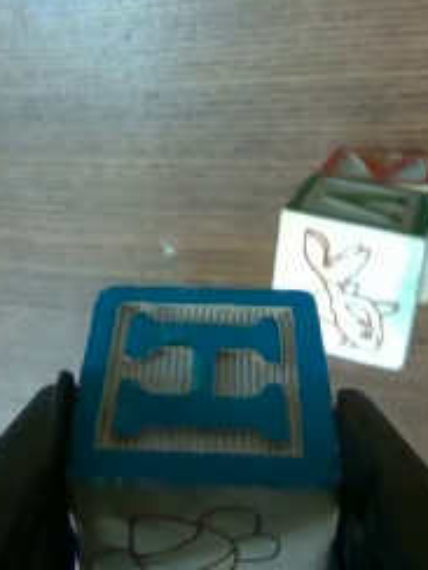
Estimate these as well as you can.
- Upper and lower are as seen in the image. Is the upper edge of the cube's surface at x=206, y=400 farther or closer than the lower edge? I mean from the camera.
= Farther.
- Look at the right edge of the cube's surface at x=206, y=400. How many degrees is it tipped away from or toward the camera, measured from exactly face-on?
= 1 degree toward.
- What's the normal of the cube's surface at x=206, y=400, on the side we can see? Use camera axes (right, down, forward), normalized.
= [-0.01, -0.66, -0.75]
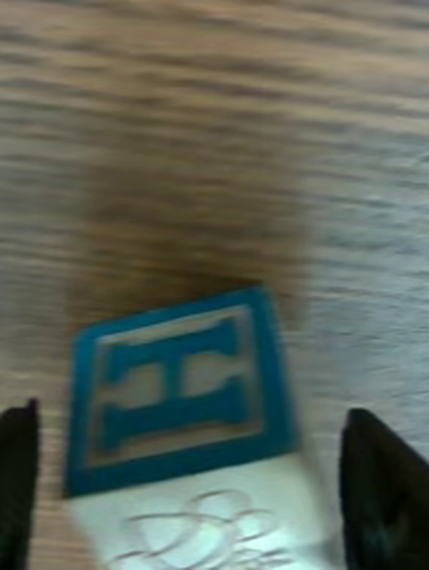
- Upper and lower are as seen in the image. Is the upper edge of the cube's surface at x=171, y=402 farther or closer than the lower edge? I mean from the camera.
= Farther.
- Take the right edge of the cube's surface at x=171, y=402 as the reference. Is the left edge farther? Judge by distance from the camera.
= Yes.
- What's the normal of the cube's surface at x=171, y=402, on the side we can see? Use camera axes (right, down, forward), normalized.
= [-0.24, -0.66, -0.71]
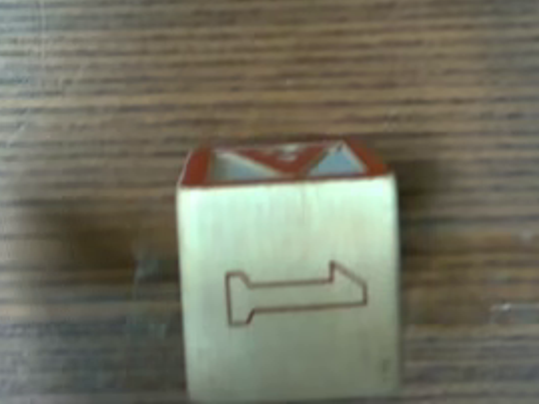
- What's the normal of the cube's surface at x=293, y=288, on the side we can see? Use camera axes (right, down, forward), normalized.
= [0.04, 0.26, -0.96]
